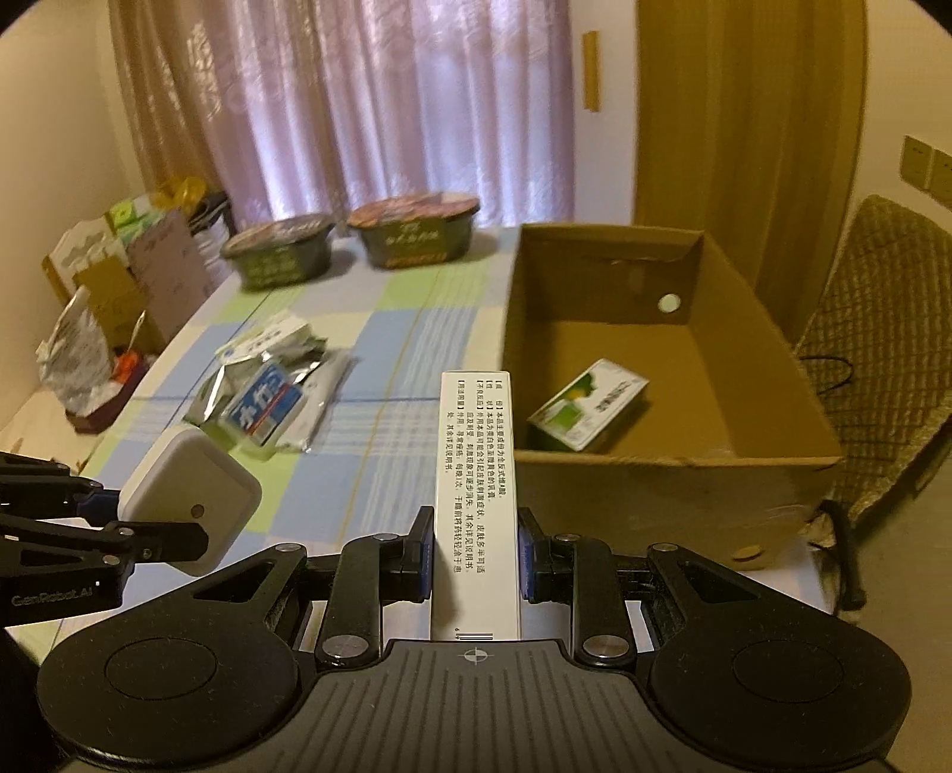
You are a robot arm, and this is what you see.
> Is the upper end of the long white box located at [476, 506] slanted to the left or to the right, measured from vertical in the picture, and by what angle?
0 deg
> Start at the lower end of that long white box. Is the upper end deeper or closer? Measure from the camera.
Deeper
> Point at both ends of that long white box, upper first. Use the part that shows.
[477, 371] and [476, 640]
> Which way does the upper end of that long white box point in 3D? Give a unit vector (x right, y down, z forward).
x=0.00, y=-0.79, z=0.61
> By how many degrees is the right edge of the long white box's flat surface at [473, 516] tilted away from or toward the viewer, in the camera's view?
2 deg toward the viewer
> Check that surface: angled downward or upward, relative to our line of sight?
Upward
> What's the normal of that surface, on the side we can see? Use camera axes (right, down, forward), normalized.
x=-0.03, y=-0.61, z=-0.79
